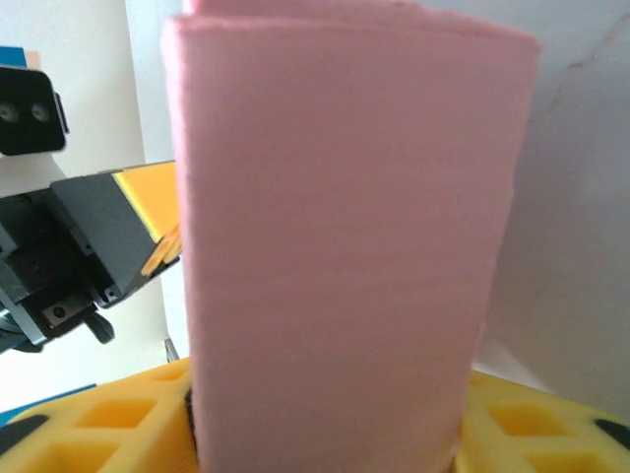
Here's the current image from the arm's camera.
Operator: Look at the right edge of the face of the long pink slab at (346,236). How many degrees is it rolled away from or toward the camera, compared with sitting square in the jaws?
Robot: 10° away
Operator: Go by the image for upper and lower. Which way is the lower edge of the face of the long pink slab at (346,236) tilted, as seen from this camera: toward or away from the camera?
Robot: away
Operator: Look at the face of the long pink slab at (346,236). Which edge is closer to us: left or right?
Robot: left
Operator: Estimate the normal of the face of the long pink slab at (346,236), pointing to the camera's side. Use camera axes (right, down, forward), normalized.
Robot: [0.17, 0.29, -0.94]
